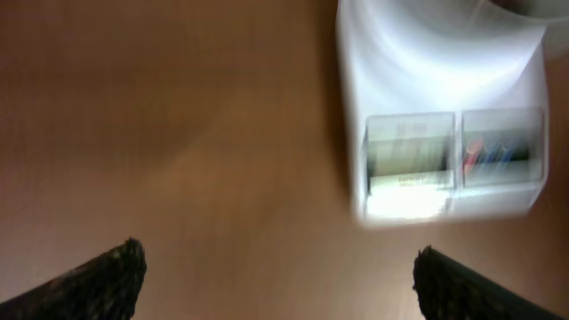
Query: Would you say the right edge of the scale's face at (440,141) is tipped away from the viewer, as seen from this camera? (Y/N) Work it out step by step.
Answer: Normal (right, down, forward): [0.13, 0.03, -0.99]
Result: Y
